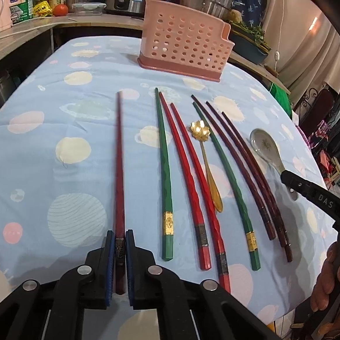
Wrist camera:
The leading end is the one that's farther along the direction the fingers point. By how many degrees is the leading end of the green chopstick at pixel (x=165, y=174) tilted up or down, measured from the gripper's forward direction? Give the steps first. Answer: Ends: upper (x=156, y=87); lower (x=167, y=260)
Axis, lower to upper (right, down, forward): (-0.07, -0.81, 0.58)
Fingers: (-0.28, -0.16, 0.95)
Result: up by 45 deg
